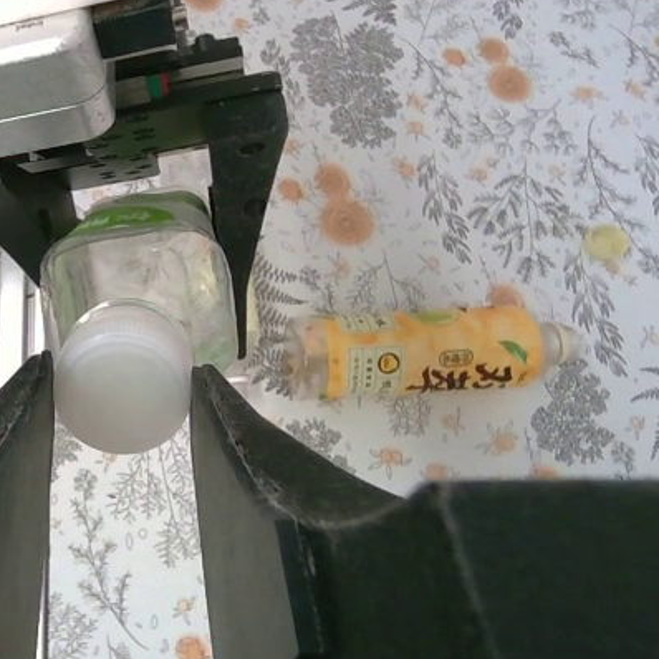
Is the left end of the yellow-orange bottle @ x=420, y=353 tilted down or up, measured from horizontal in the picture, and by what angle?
3° down
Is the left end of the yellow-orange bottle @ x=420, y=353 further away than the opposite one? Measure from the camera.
no
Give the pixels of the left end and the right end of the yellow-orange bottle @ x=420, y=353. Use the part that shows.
x=284, y=360 and x=579, y=345
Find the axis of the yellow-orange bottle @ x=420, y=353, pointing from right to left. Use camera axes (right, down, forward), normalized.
(-0.96, 0.06, -0.26)
